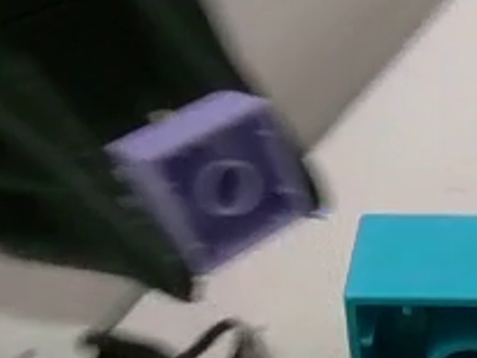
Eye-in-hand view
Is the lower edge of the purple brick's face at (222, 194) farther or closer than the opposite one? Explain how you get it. Normal (right, down, forward): (0.35, 0.20, -0.92)
Result: Farther
